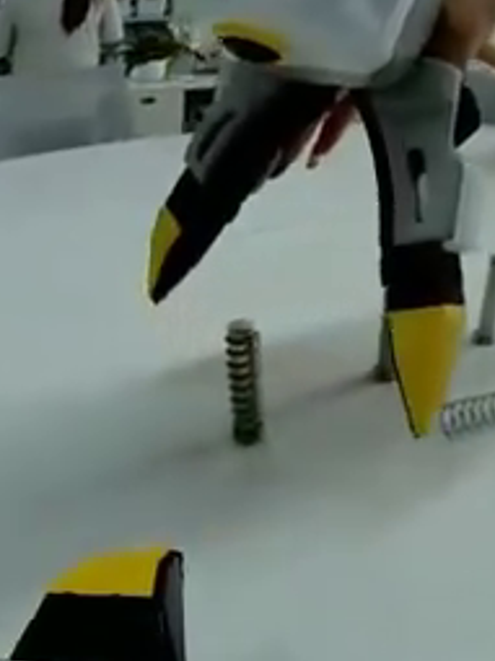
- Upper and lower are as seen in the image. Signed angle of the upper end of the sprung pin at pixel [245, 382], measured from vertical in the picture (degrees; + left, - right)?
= 3
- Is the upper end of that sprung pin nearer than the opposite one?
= yes
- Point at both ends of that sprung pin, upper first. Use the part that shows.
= [242, 320] and [249, 444]
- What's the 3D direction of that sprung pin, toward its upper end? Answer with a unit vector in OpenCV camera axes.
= [-0.02, -0.88, -0.47]
